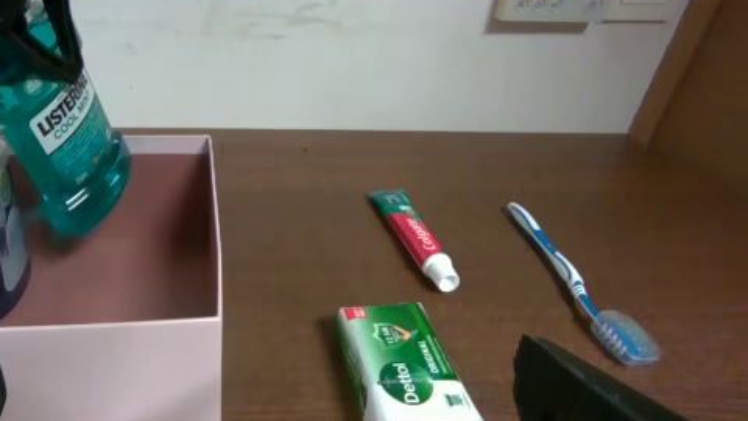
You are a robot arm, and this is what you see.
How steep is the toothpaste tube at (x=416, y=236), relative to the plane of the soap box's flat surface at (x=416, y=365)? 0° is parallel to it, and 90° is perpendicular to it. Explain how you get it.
Ends: lower (x=452, y=290); upper (x=381, y=186)
Axis, upper to lower (right, down, forward): x=0.29, y=0.50, z=-0.82
Other normal: x=0.15, y=-0.84, z=-0.52
Result: 3 degrees
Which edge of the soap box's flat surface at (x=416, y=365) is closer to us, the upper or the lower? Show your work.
Normal (right, down, forward): x=0.15, y=-0.84, z=-0.52
Result: the lower edge
